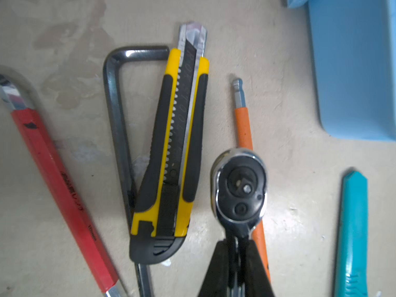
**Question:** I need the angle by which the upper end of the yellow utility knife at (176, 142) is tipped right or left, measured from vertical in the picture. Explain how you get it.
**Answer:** Ends: upper (197, 23); lower (155, 264)
Result: right by 10°

